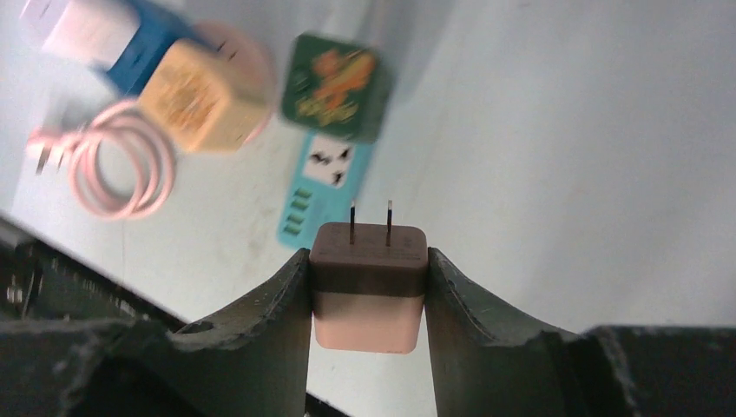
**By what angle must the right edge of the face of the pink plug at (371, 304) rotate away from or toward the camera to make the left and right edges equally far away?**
Turn it 5 deg away from the camera

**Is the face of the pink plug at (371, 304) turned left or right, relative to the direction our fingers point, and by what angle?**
3 deg left

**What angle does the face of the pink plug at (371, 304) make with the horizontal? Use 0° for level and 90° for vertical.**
24 deg

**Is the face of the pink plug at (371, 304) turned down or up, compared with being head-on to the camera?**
Down

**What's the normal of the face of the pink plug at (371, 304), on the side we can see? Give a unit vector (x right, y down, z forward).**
x=-0.07, y=0.50, z=-0.87

